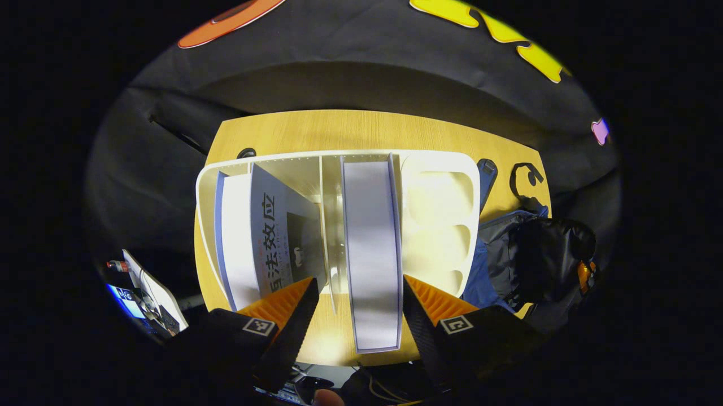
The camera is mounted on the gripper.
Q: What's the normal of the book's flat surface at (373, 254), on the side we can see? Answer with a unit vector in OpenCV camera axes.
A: x=0.04, y=-0.15, z=-0.99
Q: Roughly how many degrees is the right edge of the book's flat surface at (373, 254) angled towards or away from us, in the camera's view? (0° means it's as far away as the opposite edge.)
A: Away from us by 6 deg
